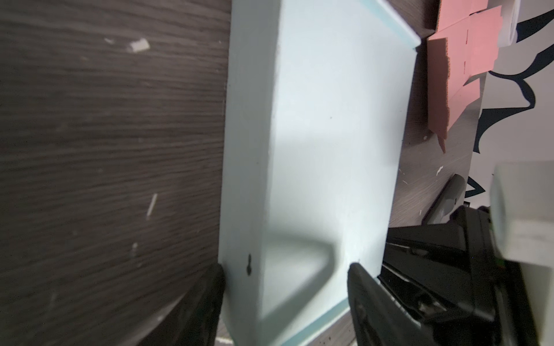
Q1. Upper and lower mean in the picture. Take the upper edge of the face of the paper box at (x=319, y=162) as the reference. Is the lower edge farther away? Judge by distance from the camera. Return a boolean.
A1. true

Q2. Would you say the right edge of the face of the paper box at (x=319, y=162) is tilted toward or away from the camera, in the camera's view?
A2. away

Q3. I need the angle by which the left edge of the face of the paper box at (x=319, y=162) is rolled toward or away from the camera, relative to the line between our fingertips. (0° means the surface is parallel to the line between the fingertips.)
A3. toward by 35 degrees

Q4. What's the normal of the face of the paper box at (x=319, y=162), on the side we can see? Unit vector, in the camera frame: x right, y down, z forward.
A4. (0.56, 0.18, -0.81)

